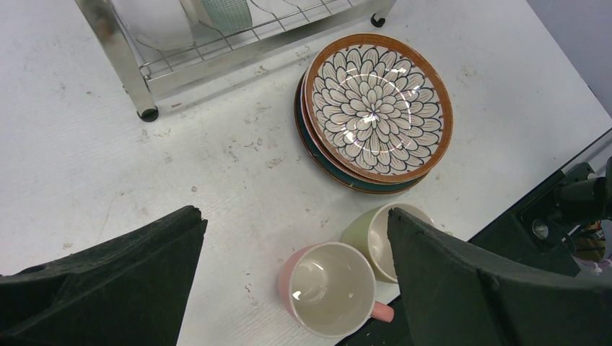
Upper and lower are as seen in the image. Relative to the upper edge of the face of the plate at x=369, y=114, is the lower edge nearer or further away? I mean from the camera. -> nearer
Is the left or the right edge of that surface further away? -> the right edge
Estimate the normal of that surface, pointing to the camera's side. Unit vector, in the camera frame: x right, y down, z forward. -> x=0.25, y=-0.25, z=-0.94
